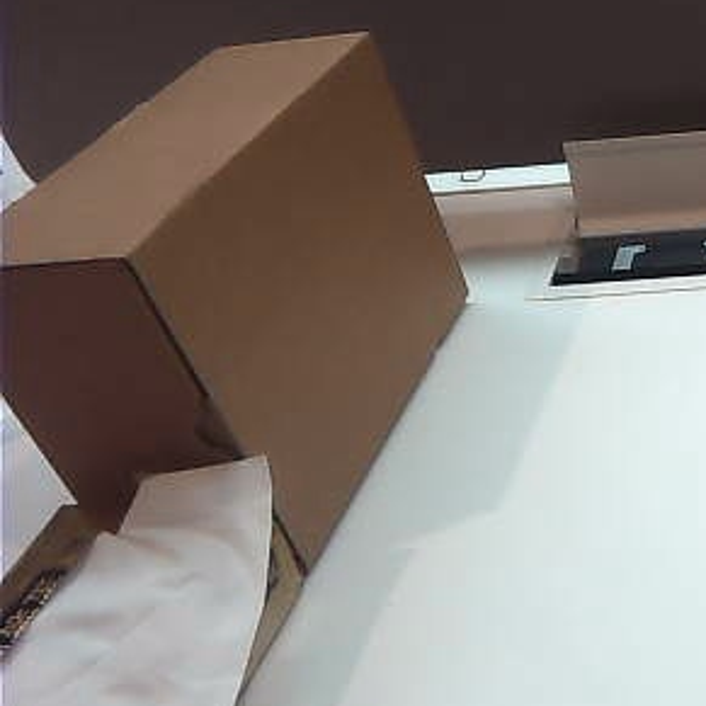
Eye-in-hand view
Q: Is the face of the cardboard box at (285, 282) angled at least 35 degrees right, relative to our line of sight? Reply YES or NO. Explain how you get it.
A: Normal (right, down, forward): (0.86, -0.07, -0.50)
Result: YES
